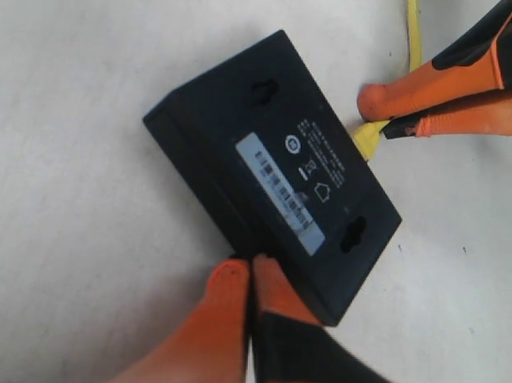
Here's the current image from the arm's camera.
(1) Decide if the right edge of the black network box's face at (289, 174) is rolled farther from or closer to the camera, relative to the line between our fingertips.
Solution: farther from the camera
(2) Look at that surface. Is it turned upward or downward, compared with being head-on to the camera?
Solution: upward
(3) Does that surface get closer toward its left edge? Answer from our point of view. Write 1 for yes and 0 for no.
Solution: 1
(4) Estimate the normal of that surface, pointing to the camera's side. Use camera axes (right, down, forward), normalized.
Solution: x=0.59, y=-0.20, z=-0.78
